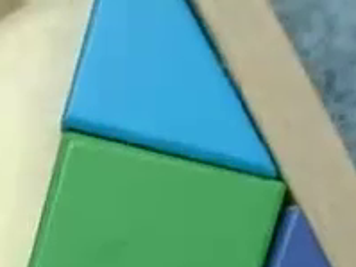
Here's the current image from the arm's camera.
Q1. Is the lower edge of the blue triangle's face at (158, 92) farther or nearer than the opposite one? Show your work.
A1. Normal (right, down, forward): [0.16, -0.27, -0.95]
Result: Nearer.

